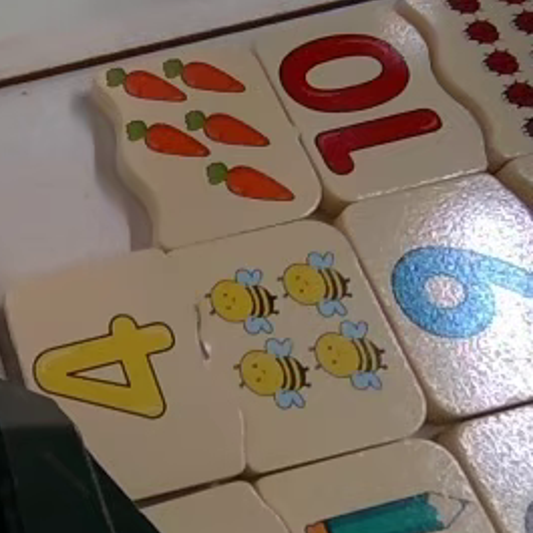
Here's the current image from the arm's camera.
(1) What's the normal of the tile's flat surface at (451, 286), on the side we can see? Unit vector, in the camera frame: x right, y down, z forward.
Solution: [0.31, -0.45, -0.84]
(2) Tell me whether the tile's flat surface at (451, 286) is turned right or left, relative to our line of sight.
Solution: Right.
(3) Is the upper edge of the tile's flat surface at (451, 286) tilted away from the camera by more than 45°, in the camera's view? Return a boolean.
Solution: False
